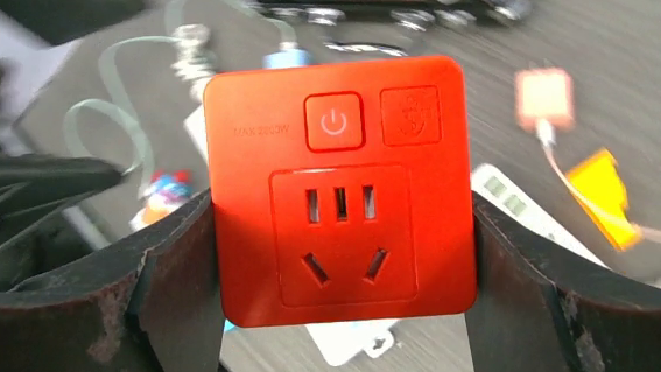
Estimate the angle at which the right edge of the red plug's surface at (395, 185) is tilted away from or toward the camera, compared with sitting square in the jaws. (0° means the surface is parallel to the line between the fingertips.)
1 deg toward.

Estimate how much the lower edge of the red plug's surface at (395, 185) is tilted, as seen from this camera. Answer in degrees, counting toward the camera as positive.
-9

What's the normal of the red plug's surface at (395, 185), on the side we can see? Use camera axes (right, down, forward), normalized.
(-0.07, 0.16, -0.99)

